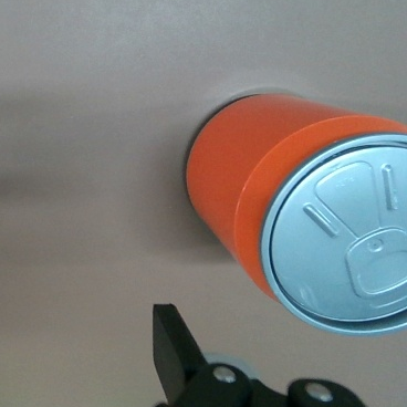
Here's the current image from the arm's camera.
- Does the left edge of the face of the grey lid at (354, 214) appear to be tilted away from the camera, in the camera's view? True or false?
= False
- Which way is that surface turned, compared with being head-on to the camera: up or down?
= Down
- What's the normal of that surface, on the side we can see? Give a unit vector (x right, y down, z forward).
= [0.23, 0.35, -0.91]
